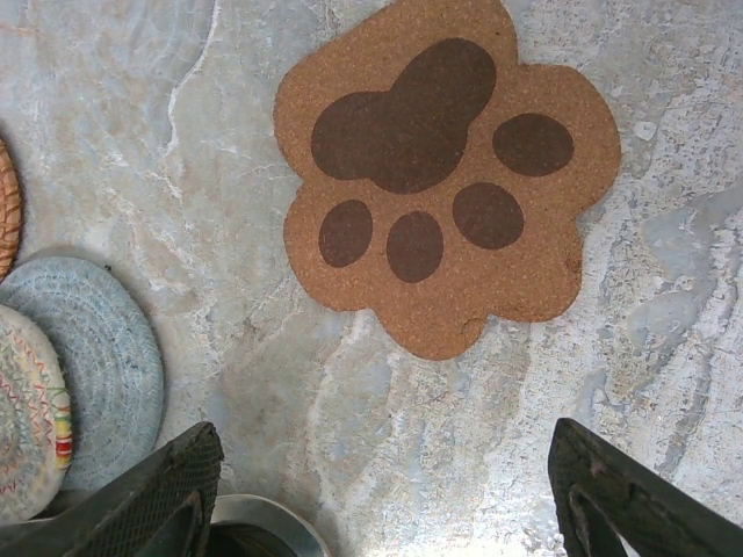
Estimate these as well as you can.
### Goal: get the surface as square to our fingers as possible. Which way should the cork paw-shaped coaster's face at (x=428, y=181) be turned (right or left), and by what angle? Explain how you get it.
Normal (right, down, forward): x=-0.29, y=0.06, z=-0.96
Fingers: x=0.02, y=-0.44, z=0.90
Result: turn it 16° right

